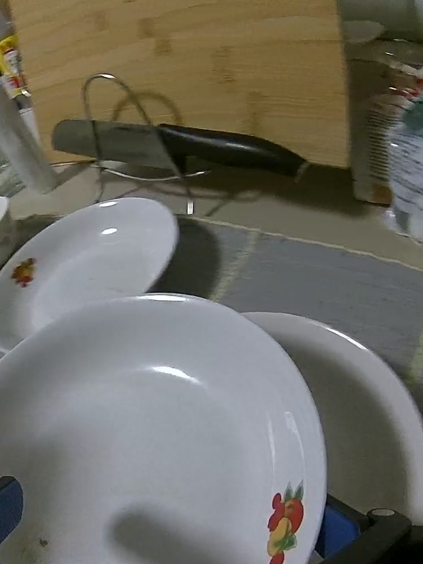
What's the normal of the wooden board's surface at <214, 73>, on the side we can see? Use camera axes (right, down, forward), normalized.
(-0.55, 0.41, -0.73)
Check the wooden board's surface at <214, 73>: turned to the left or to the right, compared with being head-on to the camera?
left
